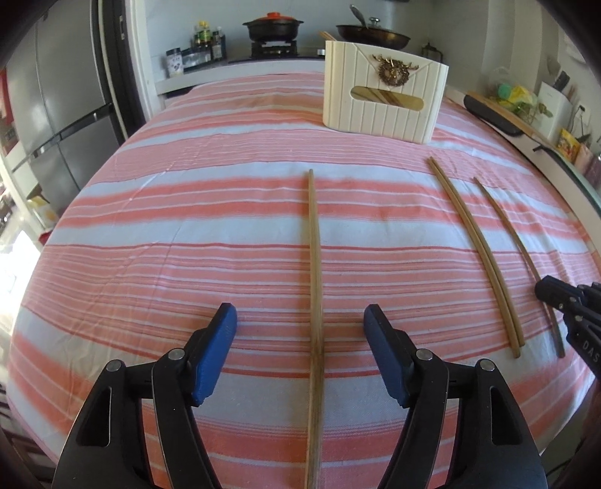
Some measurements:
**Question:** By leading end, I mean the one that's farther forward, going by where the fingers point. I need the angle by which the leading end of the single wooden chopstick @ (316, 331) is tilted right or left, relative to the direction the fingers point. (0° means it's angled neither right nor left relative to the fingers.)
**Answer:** 2 degrees right.

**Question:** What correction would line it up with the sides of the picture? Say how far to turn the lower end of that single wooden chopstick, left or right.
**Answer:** 0 degrees.

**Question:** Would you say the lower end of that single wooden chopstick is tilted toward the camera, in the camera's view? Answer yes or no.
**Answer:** Yes.

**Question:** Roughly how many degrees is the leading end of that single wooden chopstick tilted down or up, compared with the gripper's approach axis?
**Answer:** 35 degrees up.

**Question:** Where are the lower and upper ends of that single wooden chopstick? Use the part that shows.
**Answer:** (313, 488) and (312, 169)

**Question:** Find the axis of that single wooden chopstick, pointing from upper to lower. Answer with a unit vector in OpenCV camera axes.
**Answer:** x=-0.02, y=0.76, z=-0.65

